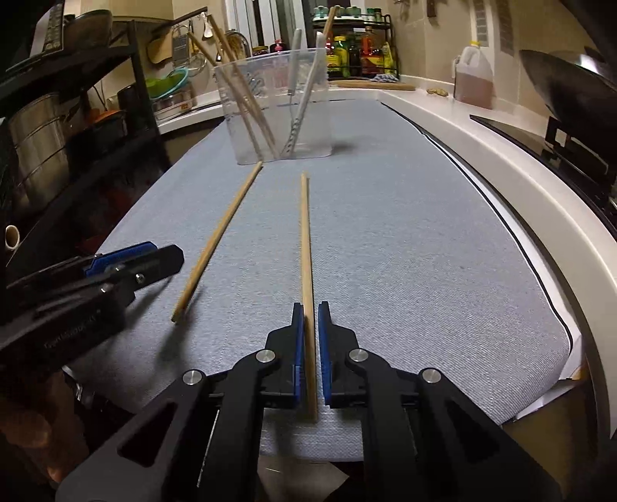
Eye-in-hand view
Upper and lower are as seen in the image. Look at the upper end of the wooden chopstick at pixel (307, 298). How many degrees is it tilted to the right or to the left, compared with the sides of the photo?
2 deg left
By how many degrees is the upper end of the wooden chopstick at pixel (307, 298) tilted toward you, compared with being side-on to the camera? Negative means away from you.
-50
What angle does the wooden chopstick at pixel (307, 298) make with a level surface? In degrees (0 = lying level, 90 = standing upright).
1 deg
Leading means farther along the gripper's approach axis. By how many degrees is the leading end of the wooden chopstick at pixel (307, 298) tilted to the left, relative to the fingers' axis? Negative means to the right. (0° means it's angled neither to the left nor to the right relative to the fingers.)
2
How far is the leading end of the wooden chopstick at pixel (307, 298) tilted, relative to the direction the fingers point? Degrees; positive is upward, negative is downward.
28
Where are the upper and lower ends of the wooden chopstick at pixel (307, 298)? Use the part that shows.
(303, 173) and (312, 422)
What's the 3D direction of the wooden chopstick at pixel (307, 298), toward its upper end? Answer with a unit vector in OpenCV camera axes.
[-0.03, -0.67, 0.74]
